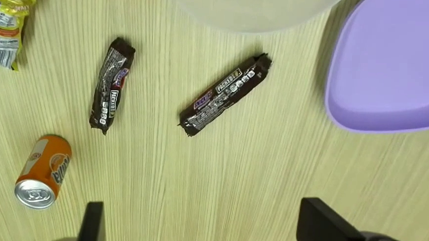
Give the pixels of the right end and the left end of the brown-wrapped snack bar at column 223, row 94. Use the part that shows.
column 268, row 56 and column 182, row 128

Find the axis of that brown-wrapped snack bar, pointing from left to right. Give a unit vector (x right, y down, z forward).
x=0.75, y=-0.60, z=-0.30

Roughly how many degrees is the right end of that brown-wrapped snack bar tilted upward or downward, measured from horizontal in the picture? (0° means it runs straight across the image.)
Upward by 40 degrees.

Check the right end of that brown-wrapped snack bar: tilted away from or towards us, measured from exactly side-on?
Towards us.

